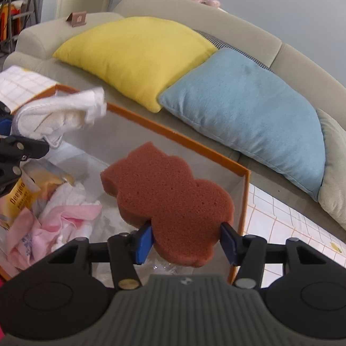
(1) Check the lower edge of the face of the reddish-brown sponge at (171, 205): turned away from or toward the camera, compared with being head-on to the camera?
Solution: Toward the camera.
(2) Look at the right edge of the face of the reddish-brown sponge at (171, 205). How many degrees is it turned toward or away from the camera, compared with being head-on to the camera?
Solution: 1 degree toward the camera.
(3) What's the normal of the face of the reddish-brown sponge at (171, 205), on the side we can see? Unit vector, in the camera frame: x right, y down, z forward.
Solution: (0.00, -0.55, -0.83)
